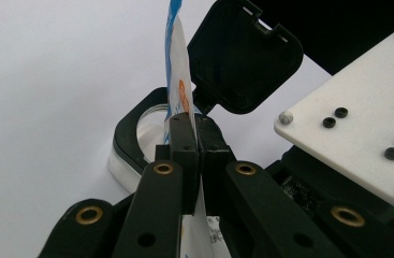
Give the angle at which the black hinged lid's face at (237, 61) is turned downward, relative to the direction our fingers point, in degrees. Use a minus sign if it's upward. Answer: 16
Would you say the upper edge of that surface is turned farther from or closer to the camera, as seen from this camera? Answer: closer to the camera
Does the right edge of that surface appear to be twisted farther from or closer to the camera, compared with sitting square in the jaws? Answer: closer to the camera
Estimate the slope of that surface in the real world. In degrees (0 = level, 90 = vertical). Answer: 74°
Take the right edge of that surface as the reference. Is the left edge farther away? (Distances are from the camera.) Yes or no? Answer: yes
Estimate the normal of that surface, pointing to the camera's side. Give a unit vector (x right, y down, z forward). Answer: x=-0.40, y=0.48, z=-0.78
